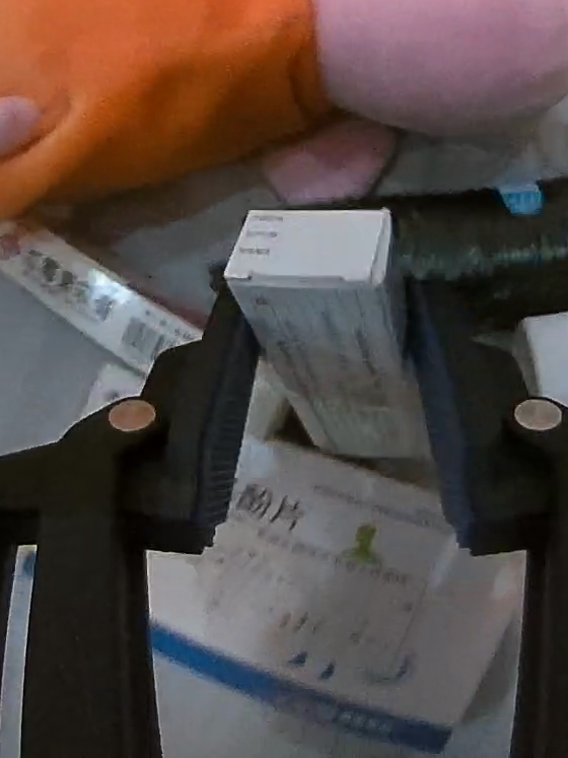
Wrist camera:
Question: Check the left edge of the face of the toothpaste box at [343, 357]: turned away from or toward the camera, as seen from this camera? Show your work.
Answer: Normal (right, down, forward): [-0.16, 0.84, -0.52]
Result: Away from the camera.

